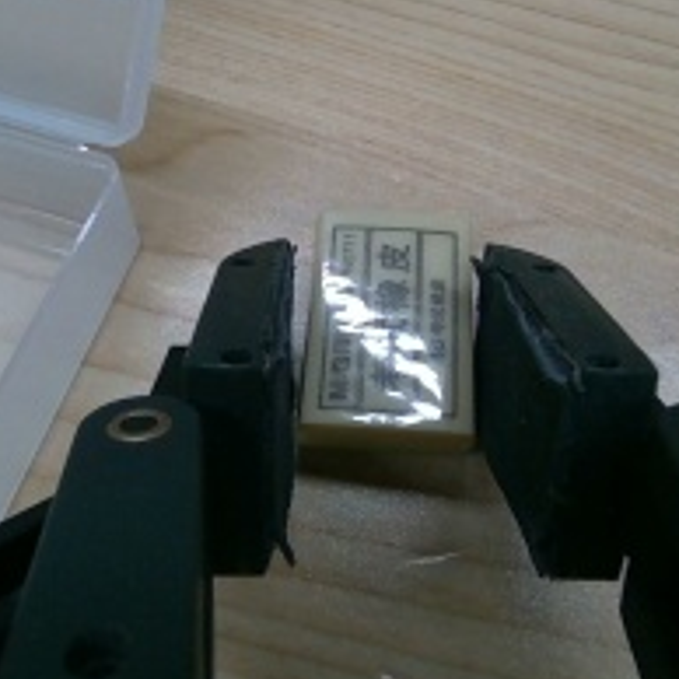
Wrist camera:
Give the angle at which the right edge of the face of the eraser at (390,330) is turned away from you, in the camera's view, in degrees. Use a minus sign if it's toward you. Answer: 6
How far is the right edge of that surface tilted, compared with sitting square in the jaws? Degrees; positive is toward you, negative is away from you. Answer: 0
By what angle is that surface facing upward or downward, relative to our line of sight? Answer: Up by 24 degrees
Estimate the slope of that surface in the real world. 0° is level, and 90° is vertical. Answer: 2 degrees
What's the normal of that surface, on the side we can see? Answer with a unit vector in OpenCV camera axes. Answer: x=0.03, y=-0.40, z=-0.92
